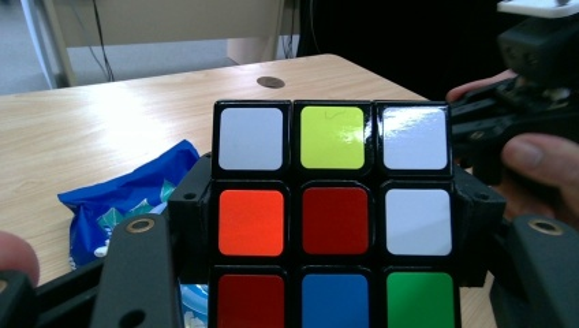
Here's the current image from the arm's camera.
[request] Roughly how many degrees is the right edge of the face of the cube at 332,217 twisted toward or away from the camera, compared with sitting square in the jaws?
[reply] 2° toward the camera
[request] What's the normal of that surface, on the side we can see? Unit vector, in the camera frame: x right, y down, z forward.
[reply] [-0.04, -0.15, -0.99]
